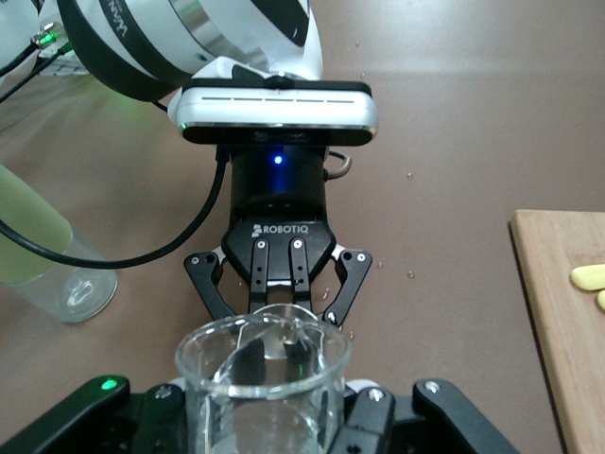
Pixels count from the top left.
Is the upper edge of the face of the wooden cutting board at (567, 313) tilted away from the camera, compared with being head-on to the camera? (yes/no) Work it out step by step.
Normal (right, down, forward): x=-0.13, y=-0.60, z=-0.79
Result: Yes
